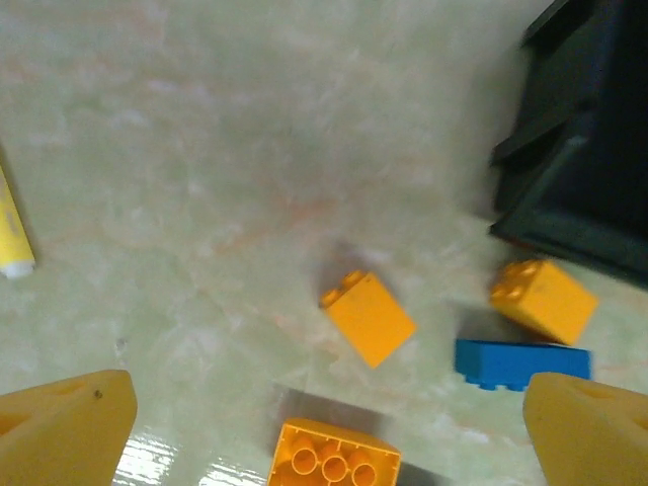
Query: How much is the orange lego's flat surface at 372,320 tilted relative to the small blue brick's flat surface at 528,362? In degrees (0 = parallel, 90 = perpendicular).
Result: 3°
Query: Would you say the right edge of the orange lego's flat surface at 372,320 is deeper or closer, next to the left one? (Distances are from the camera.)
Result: deeper
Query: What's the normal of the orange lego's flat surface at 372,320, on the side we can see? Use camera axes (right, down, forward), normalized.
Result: [0.11, -0.11, -0.99]
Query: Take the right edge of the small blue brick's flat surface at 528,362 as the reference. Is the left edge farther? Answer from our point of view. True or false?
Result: false
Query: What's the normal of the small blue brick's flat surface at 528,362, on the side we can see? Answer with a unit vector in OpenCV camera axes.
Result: [0.13, -0.15, -0.98]
